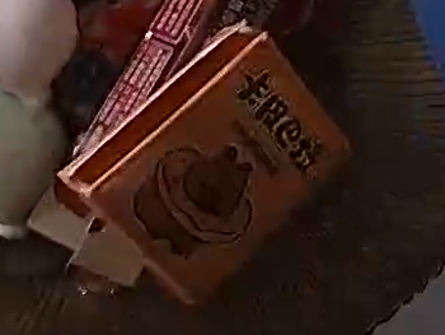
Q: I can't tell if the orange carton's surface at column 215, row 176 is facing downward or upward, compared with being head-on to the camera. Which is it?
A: down
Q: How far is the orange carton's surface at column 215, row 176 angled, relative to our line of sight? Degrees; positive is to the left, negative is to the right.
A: -24
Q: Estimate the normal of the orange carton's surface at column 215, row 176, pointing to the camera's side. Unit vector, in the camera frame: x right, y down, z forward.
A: x=0.40, y=0.18, z=-0.90
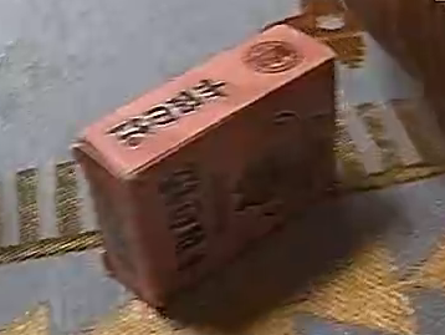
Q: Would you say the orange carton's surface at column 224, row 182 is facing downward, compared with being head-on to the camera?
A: yes
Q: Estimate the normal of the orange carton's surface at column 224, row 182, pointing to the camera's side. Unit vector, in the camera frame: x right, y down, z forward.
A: x=0.63, y=0.47, z=-0.61
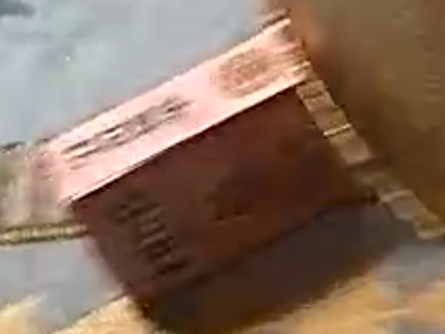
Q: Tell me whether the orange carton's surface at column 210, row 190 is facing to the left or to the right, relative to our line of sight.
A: right
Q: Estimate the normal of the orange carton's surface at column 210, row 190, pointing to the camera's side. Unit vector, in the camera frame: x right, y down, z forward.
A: x=0.38, y=0.62, z=-0.69
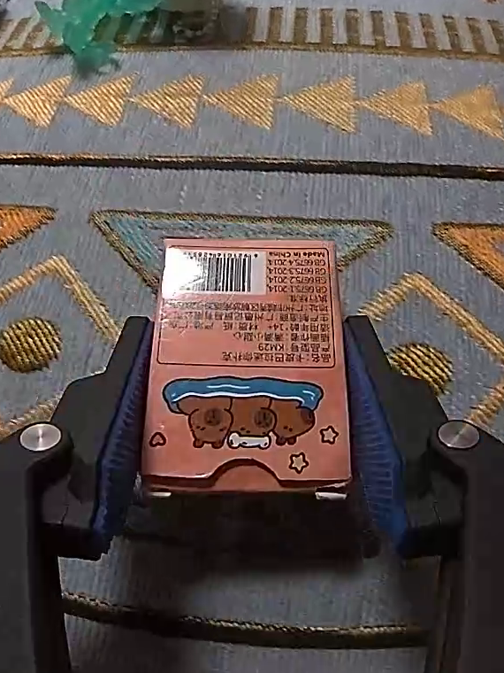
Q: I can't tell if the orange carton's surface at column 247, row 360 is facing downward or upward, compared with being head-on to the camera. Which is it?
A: up
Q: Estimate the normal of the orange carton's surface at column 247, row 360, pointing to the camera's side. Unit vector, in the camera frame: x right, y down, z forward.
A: x=-0.01, y=-0.37, z=-0.93
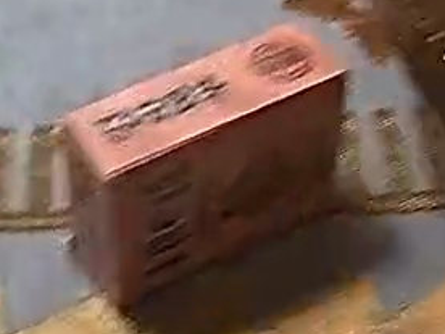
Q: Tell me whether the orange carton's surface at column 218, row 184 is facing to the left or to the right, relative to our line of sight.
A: right
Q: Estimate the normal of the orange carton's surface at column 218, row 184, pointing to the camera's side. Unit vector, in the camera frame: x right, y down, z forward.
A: x=0.54, y=0.61, z=-0.58
